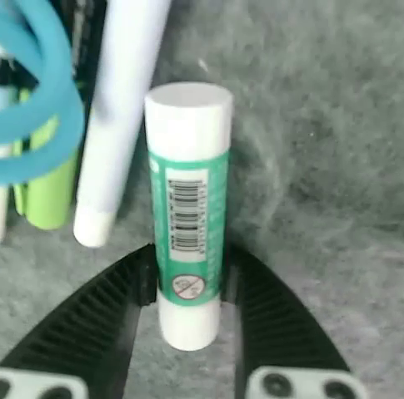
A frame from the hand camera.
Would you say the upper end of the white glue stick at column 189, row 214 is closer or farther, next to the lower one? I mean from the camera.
closer
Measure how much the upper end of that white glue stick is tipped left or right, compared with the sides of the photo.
0°
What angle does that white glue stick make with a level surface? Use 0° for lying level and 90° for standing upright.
1°
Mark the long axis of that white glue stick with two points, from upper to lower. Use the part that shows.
column 189, row 82 and column 188, row 350
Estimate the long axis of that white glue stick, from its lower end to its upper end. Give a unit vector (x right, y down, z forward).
x=0.02, y=-0.85, z=-0.52
